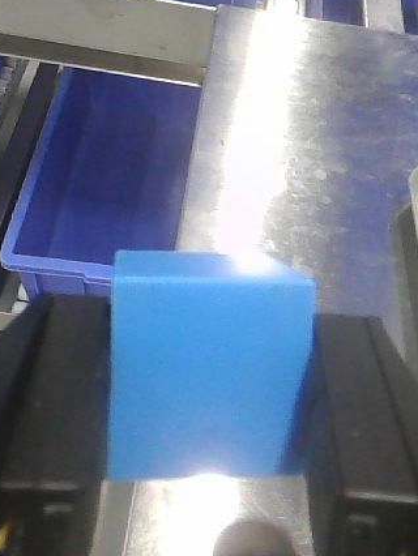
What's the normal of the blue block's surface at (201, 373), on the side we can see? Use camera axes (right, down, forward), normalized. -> [0.12, 0.26, -0.96]
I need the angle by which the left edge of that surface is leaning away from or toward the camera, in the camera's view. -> Toward the camera by 7 degrees
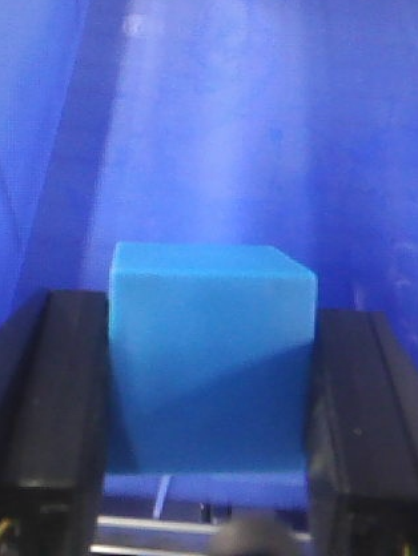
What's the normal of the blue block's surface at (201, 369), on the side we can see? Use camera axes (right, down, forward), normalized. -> [0.06, 0.39, -0.92]
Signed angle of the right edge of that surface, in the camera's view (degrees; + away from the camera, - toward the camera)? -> 3
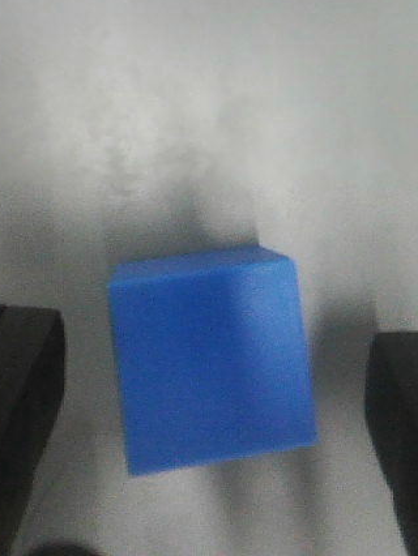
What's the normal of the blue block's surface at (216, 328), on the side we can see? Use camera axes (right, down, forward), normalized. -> [0.15, 0.11, -0.98]
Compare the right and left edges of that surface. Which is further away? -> The right edge
